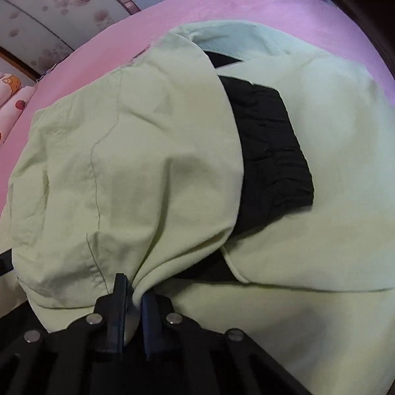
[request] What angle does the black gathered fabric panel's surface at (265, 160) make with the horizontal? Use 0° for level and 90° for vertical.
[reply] 5 deg
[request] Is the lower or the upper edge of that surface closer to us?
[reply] The lower edge
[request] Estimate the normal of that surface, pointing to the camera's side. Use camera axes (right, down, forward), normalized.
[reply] x=-0.22, y=-0.41, z=-0.88
